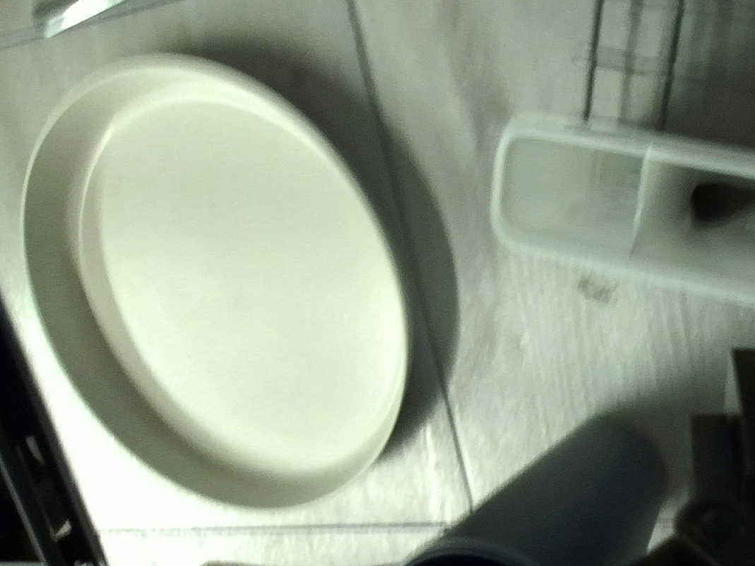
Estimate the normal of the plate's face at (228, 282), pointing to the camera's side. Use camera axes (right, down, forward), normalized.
(-0.57, 0.23, -0.79)

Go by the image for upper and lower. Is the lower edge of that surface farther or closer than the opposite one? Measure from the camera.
farther

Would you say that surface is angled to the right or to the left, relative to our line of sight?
to the left

